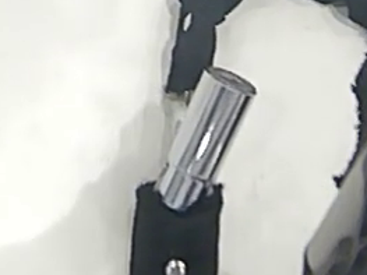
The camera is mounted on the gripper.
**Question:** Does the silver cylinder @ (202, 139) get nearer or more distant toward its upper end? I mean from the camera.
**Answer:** Nearer

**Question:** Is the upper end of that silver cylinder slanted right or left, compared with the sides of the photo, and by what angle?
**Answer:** Right by 23 degrees

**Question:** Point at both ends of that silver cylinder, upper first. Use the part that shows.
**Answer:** (231, 72) and (172, 209)

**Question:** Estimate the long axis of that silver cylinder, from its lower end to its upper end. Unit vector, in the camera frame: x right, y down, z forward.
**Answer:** x=0.39, y=-0.87, z=-0.31

